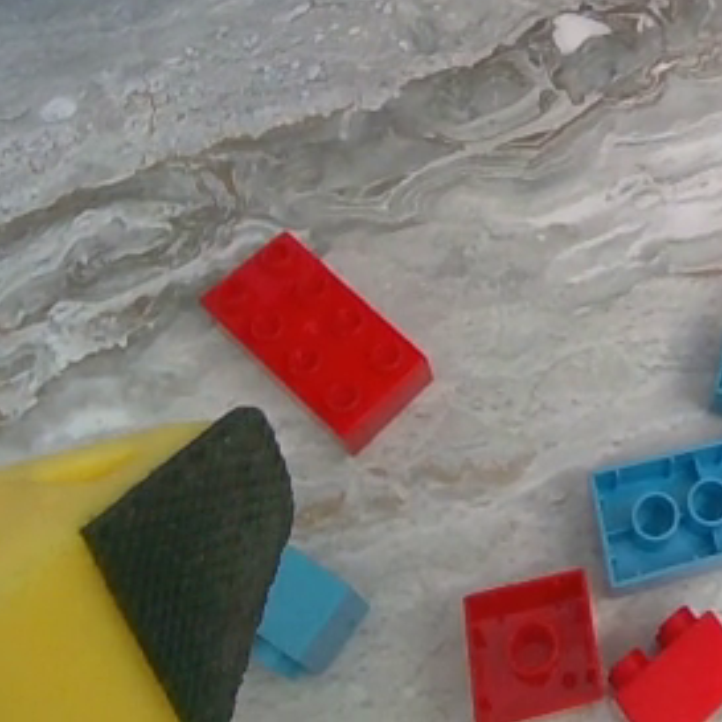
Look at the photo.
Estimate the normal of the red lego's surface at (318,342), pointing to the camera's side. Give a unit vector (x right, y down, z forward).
(-0.19, -0.33, -0.93)
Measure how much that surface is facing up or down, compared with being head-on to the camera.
Up by 21 deg.
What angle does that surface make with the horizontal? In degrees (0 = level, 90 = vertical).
2 deg.
